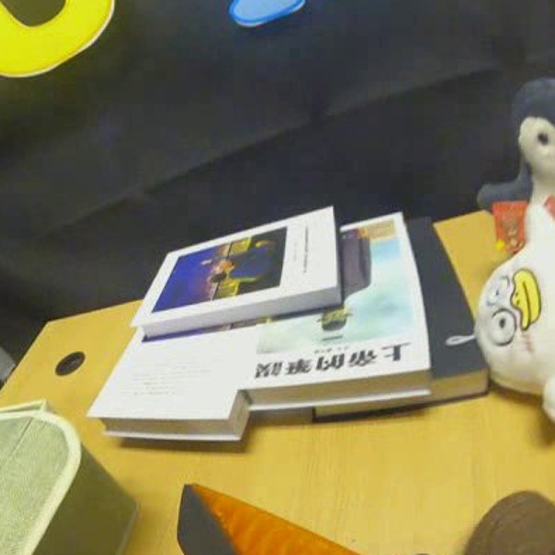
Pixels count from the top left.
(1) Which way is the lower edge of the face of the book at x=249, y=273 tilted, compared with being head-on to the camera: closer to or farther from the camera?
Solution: closer
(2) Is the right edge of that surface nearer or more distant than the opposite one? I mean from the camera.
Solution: nearer
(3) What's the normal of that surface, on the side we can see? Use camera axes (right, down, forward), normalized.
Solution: [-0.36, -0.77, -0.53]
